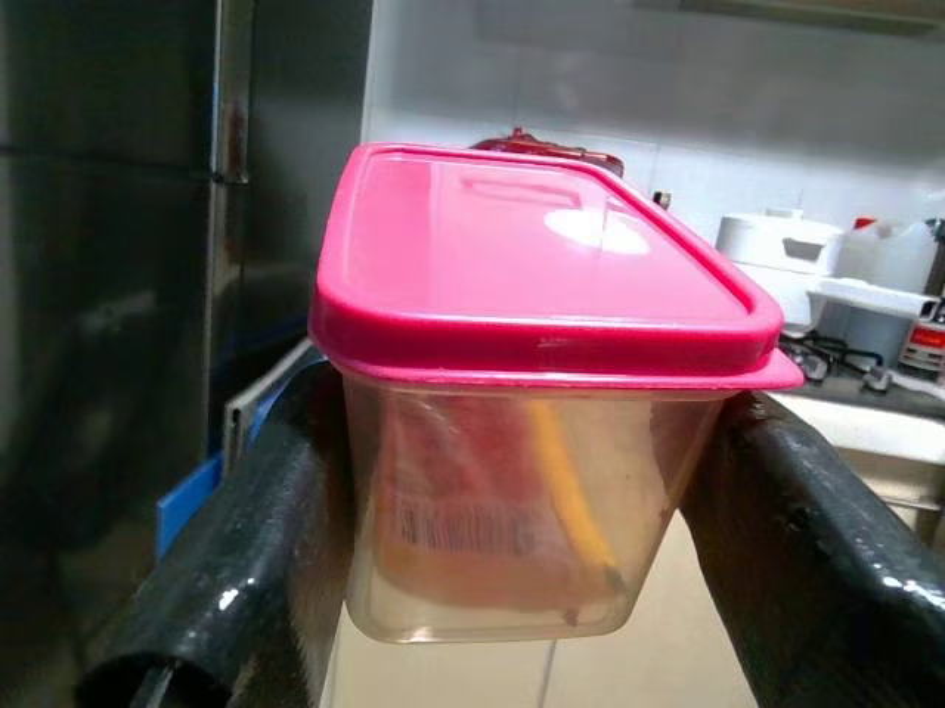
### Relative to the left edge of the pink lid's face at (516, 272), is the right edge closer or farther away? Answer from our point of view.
farther away

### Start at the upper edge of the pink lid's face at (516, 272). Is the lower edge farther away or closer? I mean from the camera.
closer

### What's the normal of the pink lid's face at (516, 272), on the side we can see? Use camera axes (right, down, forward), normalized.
(0.10, -0.88, -0.47)

